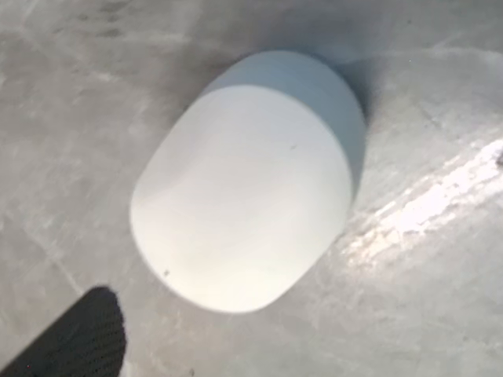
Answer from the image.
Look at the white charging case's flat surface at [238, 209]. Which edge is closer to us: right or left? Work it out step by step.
Normal (right, down, forward): [-0.36, 0.58, -0.73]
Result: right
